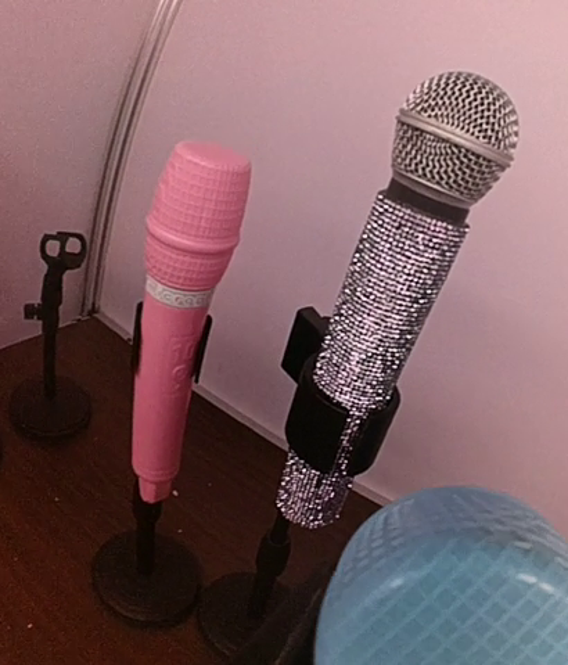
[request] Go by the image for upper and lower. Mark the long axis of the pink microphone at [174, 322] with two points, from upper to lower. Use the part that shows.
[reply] [219, 146] and [154, 503]
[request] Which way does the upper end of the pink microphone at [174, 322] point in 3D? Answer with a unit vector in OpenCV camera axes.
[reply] (0.28, -0.79, -0.55)
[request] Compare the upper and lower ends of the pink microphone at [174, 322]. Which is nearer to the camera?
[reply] upper
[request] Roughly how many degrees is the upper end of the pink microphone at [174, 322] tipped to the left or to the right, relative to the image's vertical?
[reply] right by 10 degrees
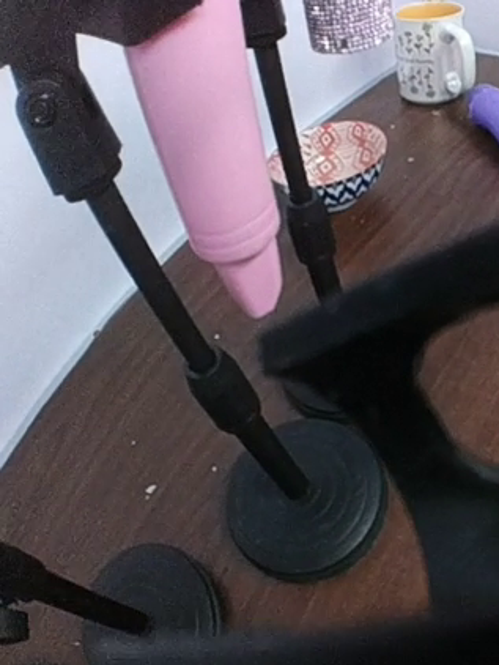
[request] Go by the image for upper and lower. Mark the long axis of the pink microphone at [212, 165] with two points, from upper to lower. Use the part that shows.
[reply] [175, 8] and [262, 316]
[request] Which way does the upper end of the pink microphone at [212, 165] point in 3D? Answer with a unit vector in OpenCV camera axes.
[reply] (-0.28, -0.63, -0.72)
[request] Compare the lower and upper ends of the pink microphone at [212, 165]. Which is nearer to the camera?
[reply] upper
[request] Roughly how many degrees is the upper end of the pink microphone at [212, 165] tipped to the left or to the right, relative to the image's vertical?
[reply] left by 16 degrees
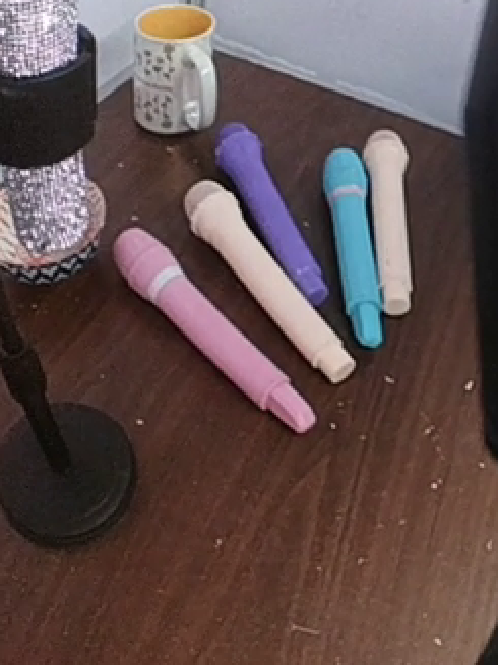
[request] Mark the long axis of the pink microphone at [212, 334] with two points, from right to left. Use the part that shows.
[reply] [311, 426] and [118, 237]
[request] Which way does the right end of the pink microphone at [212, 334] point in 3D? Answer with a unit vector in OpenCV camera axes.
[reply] (0.68, 0.61, -0.41)
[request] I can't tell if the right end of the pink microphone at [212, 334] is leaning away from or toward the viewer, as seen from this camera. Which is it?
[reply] toward
